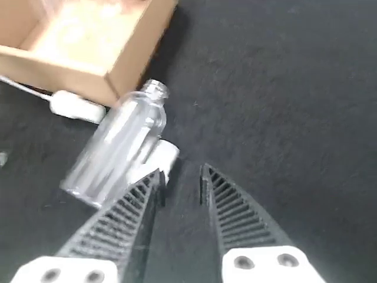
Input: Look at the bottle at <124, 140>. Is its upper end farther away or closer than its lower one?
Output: farther away
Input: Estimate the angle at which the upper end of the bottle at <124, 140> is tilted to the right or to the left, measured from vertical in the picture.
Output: 33° right
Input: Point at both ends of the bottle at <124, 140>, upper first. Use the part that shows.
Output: <162, 83> and <84, 201>
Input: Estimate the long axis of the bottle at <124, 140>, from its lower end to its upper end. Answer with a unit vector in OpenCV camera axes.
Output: [0.45, -0.82, 0.36]
